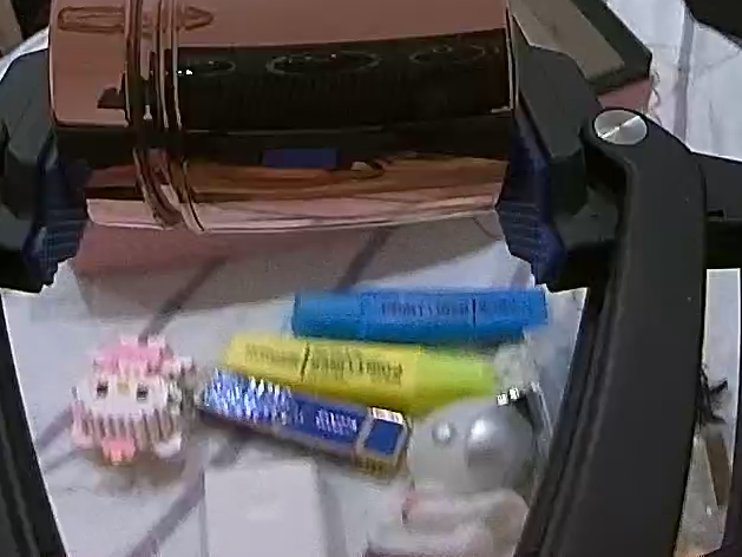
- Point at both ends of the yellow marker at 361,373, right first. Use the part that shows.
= 499,385 and 226,348
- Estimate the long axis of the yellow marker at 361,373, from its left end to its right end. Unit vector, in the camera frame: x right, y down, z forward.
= [0.98, 0.14, -0.13]
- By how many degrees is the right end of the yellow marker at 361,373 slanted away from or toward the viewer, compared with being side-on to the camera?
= toward the viewer by 7°
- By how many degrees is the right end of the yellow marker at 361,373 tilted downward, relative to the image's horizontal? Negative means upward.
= 8
